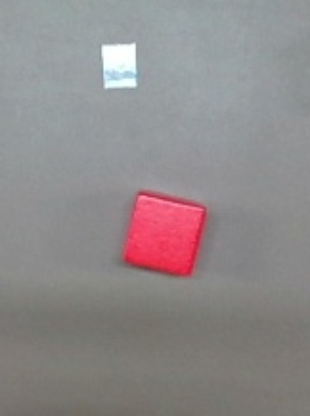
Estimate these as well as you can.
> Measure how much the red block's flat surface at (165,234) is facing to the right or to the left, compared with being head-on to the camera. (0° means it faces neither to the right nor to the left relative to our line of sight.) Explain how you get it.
Normal (right, down, forward): x=0.00, y=0.07, z=-1.00
Result: To the right by 1°
